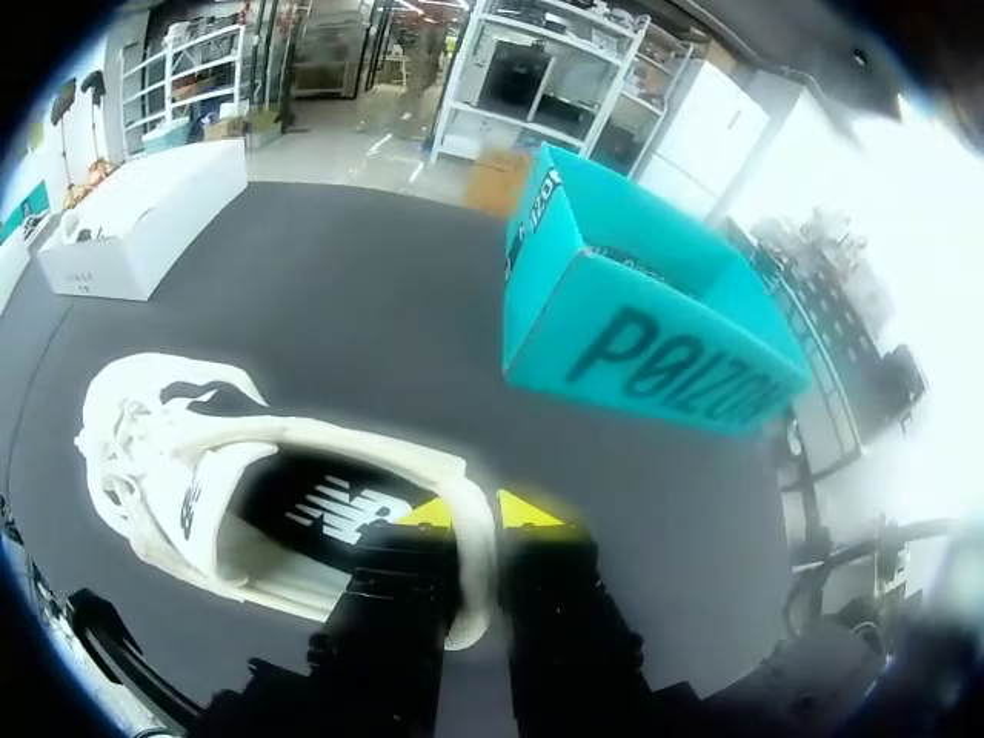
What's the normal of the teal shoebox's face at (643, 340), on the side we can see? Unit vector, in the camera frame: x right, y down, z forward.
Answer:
x=-0.07, y=0.79, z=-0.60
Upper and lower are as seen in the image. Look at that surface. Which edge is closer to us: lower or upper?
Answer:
the upper edge
